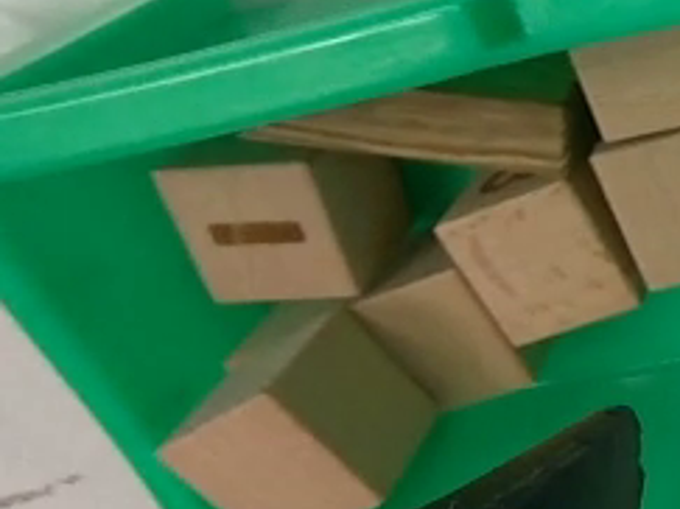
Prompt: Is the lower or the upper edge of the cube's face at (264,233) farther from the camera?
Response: The lower edge.

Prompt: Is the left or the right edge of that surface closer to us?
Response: The right edge.

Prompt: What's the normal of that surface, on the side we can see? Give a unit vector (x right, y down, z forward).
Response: x=-0.42, y=0.52, z=-0.75

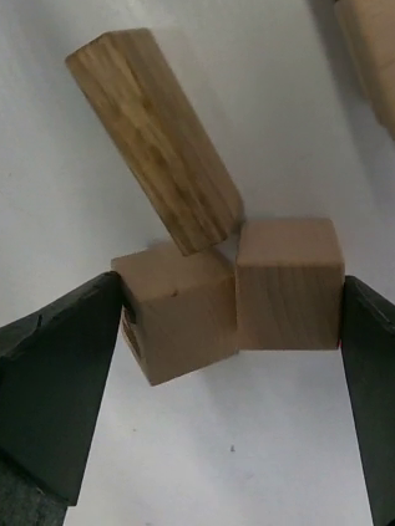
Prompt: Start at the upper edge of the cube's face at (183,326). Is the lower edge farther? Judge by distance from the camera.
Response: Yes.

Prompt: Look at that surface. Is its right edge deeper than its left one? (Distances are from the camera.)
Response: Yes.

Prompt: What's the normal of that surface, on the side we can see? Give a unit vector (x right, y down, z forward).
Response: x=0.22, y=0.44, z=-0.87

